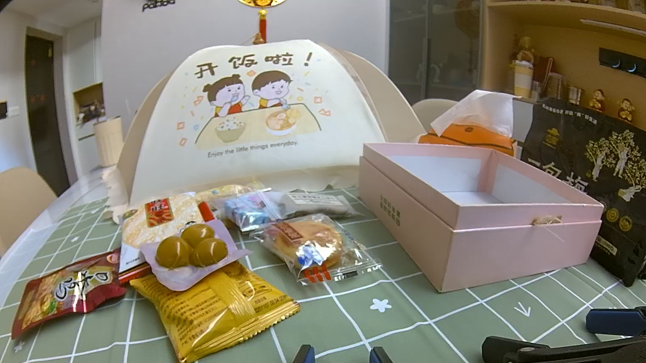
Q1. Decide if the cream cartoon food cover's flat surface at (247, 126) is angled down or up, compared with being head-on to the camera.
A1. Up.

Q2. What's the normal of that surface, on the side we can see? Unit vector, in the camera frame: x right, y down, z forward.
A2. x=0.10, y=-0.28, z=-0.95

